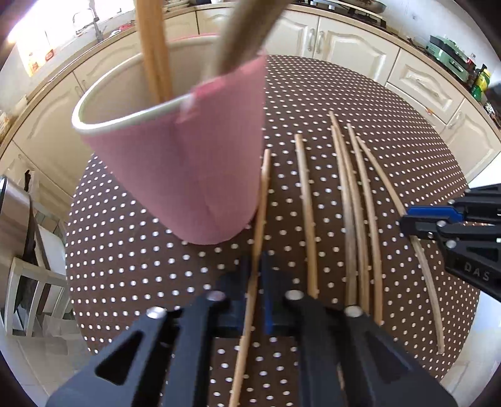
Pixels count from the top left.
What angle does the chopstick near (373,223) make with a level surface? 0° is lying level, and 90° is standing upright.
0°
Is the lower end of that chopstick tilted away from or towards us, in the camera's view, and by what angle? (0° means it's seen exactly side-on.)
towards by 26°
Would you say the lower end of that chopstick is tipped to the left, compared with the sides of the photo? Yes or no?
no
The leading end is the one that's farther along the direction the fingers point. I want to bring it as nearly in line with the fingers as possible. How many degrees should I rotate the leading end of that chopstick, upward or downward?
turn it down by 50°
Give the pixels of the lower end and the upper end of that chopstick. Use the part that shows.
(376,325) and (347,123)
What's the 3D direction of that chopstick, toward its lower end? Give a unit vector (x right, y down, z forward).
x=-0.10, y=0.89, z=-0.45
